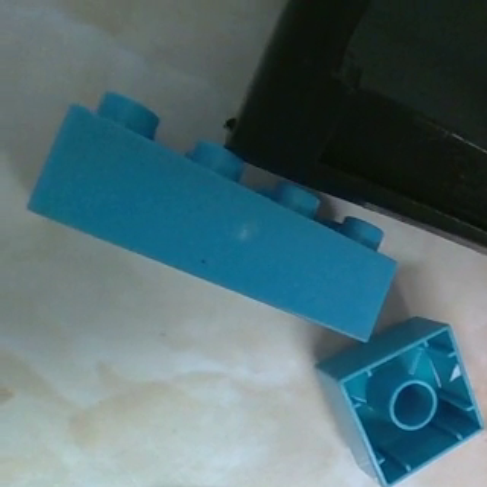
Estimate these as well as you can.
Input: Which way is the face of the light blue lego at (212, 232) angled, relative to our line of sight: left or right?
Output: right
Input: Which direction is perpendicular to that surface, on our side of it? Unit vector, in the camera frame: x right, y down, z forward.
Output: [0.20, 0.00, -0.98]
